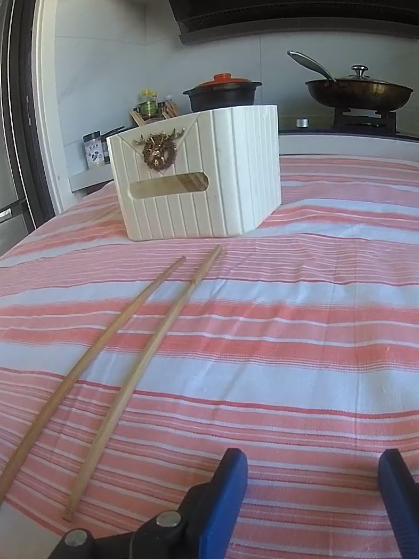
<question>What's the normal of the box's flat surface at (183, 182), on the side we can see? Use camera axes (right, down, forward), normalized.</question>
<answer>(-0.44, 0.50, -0.75)</answer>
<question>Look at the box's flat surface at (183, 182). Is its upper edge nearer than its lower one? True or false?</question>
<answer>true</answer>
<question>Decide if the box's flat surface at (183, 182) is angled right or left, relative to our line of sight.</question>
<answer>left</answer>
